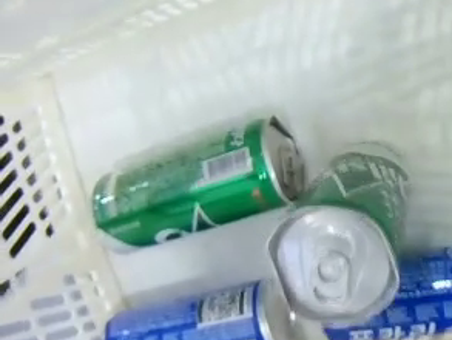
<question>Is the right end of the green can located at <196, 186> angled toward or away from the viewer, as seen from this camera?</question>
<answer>Toward the viewer.</answer>
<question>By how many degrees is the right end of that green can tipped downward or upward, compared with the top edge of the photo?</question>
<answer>19° upward.</answer>
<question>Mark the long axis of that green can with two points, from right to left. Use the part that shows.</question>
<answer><299, 152> and <95, 223></answer>
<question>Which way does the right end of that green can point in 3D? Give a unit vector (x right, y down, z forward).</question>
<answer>[0.86, -0.28, -0.43]</answer>
